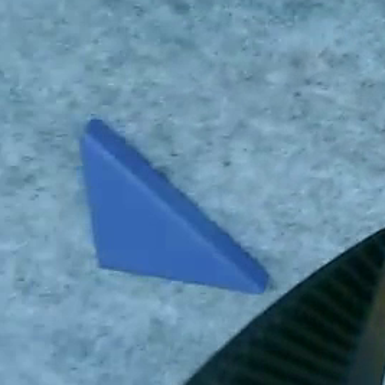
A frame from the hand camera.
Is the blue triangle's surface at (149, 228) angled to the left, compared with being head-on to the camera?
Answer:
yes
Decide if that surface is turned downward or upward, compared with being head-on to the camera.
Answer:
down
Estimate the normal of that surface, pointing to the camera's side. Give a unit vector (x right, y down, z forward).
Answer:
[-0.38, 0.57, -0.73]
